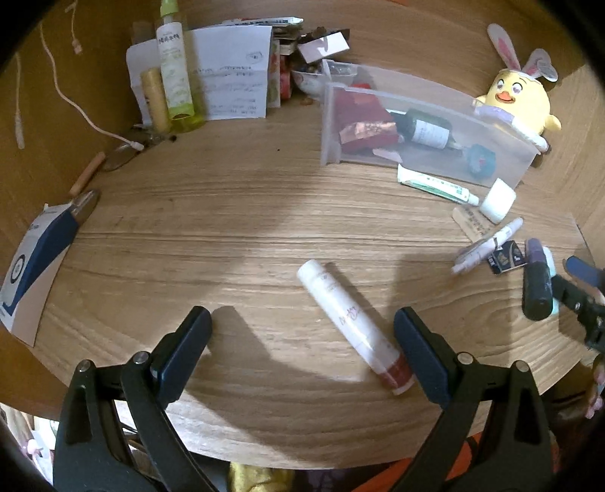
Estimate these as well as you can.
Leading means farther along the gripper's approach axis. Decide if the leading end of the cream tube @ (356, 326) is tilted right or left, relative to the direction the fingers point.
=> Left
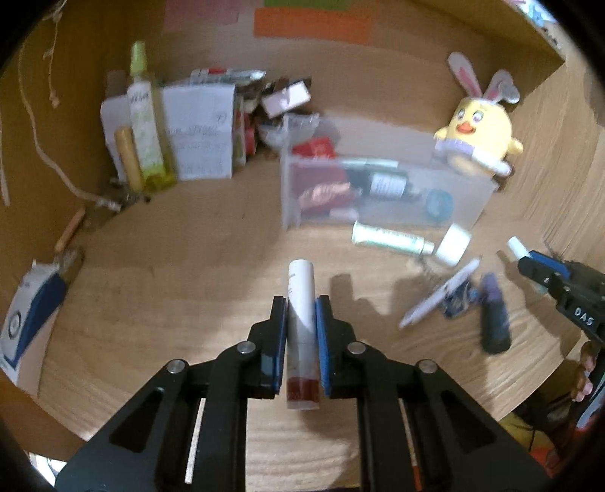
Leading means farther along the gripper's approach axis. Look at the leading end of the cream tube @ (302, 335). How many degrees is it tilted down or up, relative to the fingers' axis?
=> Up by 31 deg
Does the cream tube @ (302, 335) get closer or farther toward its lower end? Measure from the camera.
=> Closer
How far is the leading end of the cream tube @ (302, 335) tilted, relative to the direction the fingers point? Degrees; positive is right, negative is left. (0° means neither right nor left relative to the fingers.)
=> -2
